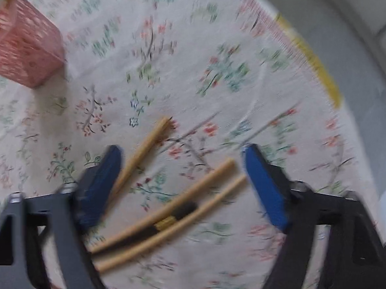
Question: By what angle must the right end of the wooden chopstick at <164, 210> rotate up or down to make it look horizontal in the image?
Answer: Turn it 33° down.

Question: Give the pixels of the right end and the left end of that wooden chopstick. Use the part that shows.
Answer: <233, 160> and <90, 251>

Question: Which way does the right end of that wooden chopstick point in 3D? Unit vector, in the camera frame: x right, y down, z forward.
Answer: (0.78, -0.62, -0.05)

